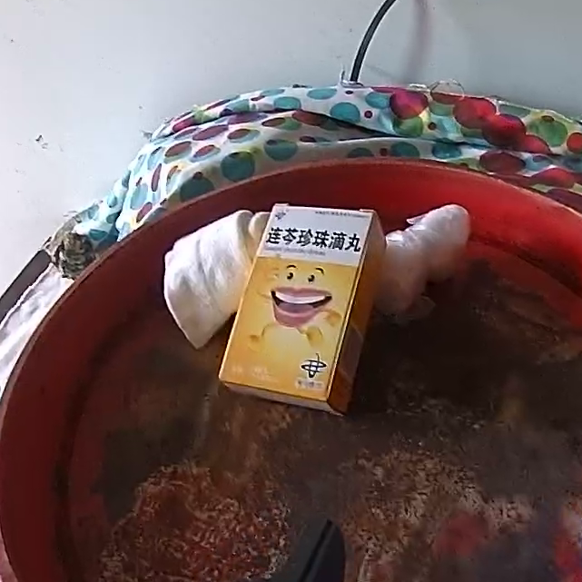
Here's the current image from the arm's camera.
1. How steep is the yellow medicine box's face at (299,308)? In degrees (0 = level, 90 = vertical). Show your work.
Normal (right, down, forward): x=-0.34, y=-0.39, z=-0.86
Up: x=-0.17, y=-0.76, z=-0.63
Result: 27°.
